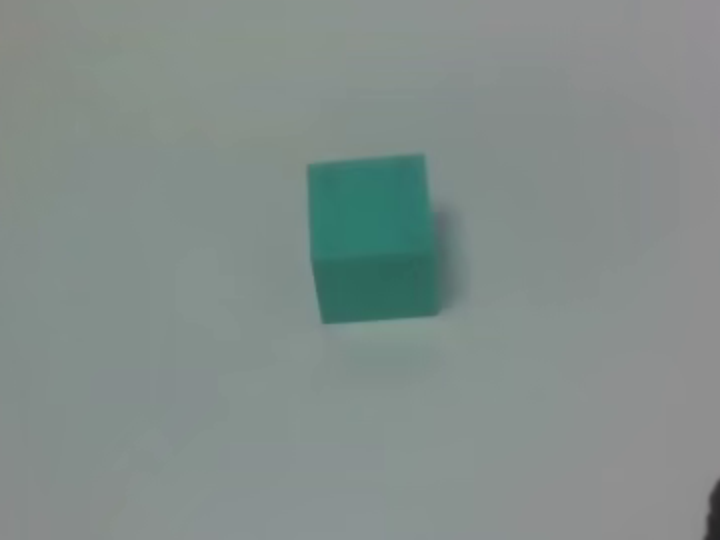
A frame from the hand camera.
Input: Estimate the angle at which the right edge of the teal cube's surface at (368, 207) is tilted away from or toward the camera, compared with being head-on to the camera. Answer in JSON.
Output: {"direction": "toward", "degrees": 6}
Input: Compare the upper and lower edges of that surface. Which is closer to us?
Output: lower
